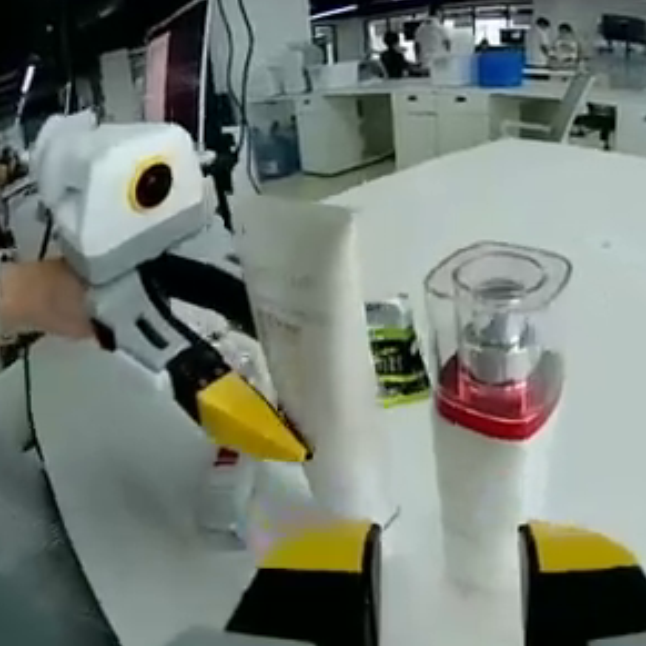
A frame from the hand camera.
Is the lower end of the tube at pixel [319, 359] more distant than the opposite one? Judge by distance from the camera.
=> yep
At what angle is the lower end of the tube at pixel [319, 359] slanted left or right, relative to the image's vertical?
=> 13° right
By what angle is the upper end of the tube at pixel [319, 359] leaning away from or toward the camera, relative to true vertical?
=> 6° away
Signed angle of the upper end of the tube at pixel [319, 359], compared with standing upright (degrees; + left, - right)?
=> -2
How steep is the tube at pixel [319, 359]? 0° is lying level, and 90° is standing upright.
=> 84°
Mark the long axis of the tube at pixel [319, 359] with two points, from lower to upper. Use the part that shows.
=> [365, 528] and [286, 188]
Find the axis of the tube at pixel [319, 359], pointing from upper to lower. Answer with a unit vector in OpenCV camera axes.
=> x=0.18, y=0.90, z=0.40
